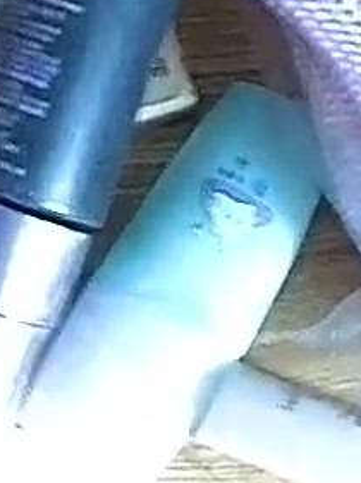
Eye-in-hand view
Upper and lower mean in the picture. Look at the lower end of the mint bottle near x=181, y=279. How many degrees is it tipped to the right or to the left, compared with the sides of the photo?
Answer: 32 degrees left
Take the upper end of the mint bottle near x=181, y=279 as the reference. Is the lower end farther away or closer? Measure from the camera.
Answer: closer
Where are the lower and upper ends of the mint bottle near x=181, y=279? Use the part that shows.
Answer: x=69, y=452 and x=290, y=99
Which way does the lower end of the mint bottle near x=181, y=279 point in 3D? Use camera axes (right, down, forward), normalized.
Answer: x=-0.50, y=0.84, z=-0.22
